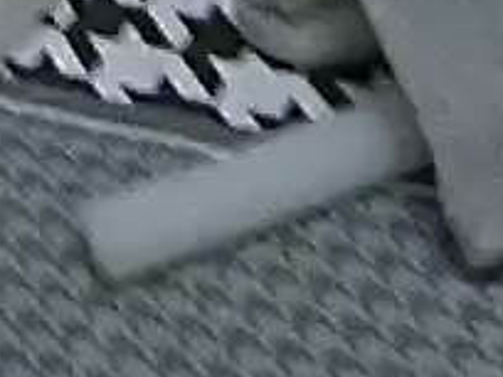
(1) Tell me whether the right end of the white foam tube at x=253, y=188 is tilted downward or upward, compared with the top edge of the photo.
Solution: Up.
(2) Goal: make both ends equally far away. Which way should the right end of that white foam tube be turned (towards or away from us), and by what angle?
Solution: Turn it towards us by 15°.
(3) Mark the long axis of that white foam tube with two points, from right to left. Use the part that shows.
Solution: x=419, y=126 and x=86, y=246
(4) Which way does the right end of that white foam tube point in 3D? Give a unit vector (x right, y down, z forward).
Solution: x=0.90, y=-0.34, z=0.26
